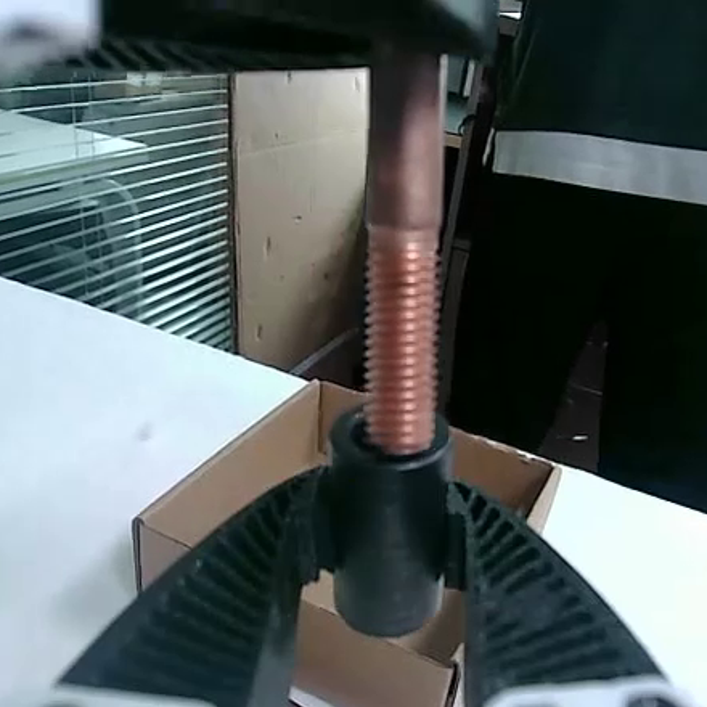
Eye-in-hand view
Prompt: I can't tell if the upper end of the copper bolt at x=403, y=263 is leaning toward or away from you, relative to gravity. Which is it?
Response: Away.

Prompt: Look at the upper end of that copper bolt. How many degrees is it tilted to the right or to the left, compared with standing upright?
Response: Left by 7 deg.

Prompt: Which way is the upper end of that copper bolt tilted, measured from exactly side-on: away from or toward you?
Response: Toward.

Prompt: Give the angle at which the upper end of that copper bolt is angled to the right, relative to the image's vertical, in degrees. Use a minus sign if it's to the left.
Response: 0

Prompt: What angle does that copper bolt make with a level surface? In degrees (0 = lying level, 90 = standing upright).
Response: 79 deg.

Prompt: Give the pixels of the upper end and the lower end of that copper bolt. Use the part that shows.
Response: x=404, y=52 and x=402, y=454

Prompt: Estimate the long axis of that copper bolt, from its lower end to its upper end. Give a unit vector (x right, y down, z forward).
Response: x=-0.02, y=-0.94, z=-0.33

